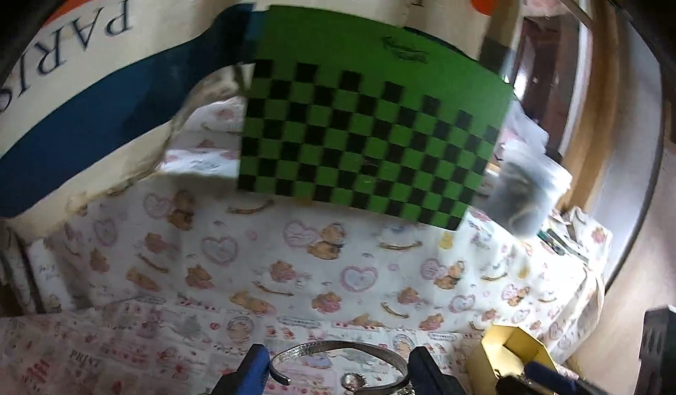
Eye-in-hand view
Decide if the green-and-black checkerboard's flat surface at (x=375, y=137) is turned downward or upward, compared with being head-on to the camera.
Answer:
Down
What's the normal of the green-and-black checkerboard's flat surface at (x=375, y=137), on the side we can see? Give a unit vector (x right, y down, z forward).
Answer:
[0.06, 0.40, -0.91]
